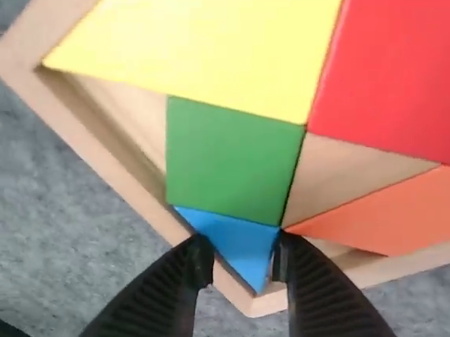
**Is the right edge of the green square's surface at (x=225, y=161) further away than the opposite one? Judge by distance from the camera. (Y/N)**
N

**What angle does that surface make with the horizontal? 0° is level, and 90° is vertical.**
2 degrees

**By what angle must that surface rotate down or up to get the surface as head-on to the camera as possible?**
turn it up by 35 degrees

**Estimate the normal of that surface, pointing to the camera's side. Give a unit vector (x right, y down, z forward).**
(-0.20, 0.58, -0.79)

